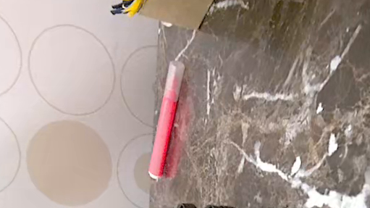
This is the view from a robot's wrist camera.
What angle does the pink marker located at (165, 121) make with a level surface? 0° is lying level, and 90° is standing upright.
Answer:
0 degrees.
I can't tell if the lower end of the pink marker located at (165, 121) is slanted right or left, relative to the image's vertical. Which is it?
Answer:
Left.
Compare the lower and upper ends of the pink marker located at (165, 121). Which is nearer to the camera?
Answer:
Upper.
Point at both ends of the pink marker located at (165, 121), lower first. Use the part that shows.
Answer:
(154, 179) and (177, 60)
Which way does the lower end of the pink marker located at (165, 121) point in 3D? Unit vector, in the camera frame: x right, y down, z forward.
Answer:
x=-0.24, y=0.89, z=0.38
